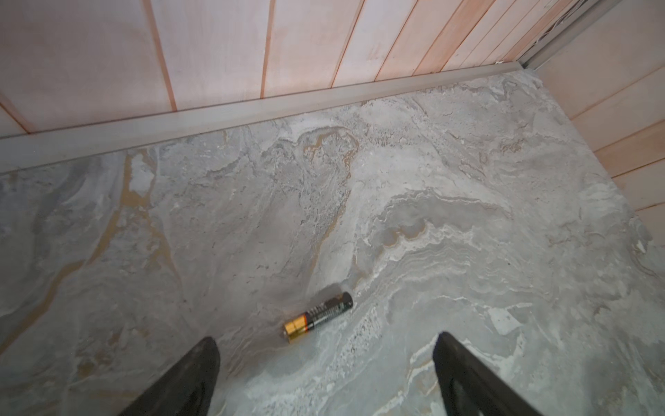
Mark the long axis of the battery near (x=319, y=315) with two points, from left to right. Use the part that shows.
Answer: (x=284, y=333) and (x=351, y=297)
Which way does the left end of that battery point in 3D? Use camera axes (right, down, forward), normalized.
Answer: (-0.84, 0.24, -0.48)
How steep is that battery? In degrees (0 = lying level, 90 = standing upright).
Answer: 1°
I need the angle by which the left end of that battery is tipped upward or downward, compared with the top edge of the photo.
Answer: 28° downward
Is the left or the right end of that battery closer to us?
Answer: the left end
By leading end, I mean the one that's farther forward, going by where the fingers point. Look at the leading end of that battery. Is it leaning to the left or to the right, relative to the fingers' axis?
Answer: to the right
